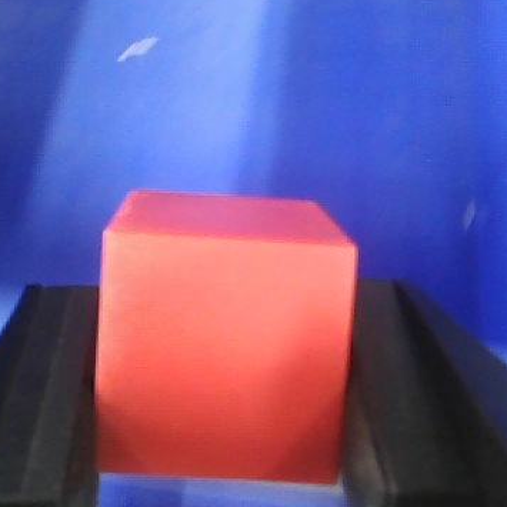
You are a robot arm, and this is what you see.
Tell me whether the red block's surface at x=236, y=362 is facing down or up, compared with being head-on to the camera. Down
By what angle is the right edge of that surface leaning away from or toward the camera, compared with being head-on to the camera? Away by 3 deg
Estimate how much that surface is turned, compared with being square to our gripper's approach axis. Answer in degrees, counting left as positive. 0
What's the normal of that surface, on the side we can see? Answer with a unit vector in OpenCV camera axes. (0.07, 0.37, -0.93)
